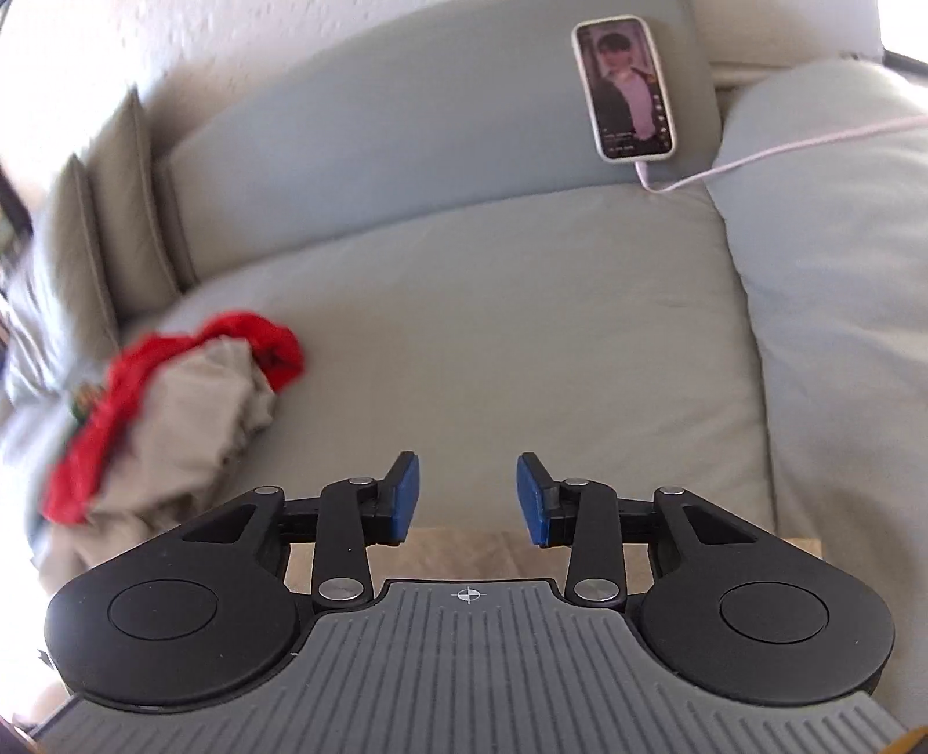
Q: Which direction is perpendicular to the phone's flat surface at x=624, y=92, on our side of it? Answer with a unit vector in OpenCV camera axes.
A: (-0.40, 0.38, -0.83)
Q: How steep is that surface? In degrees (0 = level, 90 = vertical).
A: 61 deg
